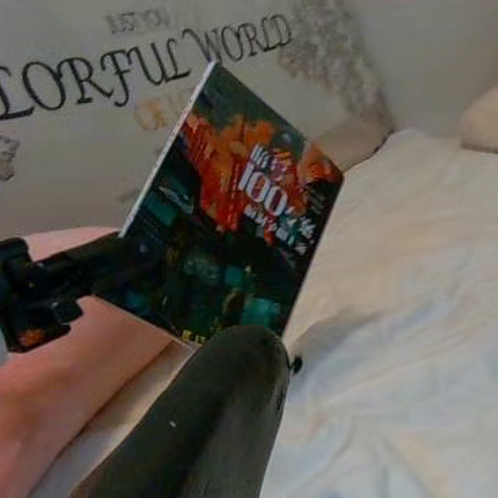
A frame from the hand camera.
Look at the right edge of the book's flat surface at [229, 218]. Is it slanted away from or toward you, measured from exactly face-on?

away

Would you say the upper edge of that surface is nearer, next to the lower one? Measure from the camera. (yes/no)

no

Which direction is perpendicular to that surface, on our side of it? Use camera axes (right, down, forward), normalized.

x=0.52, y=-0.08, z=-0.85

